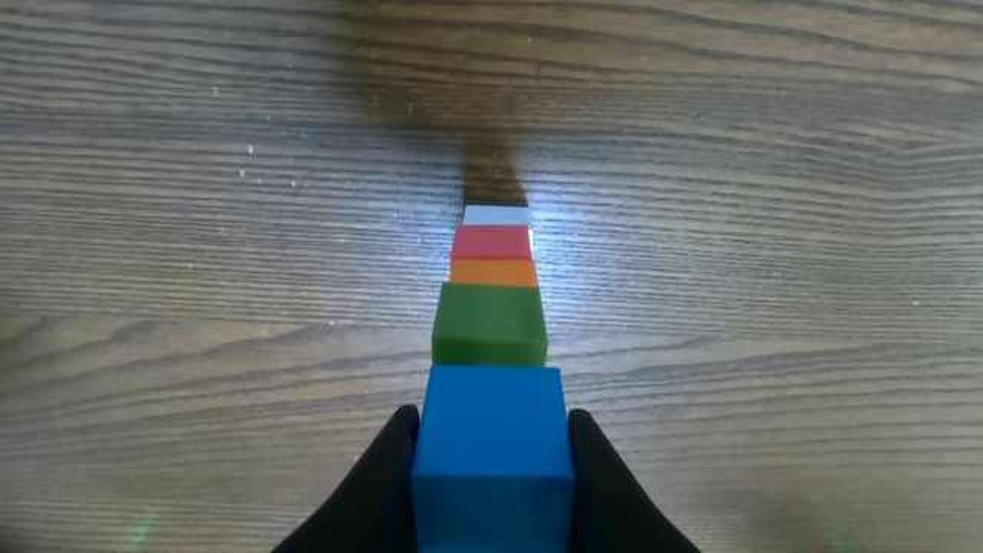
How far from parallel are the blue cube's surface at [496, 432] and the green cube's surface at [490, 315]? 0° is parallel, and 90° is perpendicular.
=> 3°
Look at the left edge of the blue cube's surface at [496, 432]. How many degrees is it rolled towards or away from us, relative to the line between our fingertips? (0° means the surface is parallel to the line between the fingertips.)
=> 0°
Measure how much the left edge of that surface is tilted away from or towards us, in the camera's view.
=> 2° towards us
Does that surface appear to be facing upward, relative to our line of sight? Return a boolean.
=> true
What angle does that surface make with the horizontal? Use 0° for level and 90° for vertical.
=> 82°
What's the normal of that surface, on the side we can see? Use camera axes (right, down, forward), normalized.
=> [0.01, -0.84, -0.54]
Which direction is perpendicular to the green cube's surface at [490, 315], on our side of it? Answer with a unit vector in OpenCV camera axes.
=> [0.06, -0.83, -0.55]
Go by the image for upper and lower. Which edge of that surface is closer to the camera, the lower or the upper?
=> the lower edge
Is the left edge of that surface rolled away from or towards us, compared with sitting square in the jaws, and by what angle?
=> 3° towards us
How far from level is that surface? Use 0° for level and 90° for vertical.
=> 82°
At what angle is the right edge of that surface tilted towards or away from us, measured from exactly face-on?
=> 6° away from us
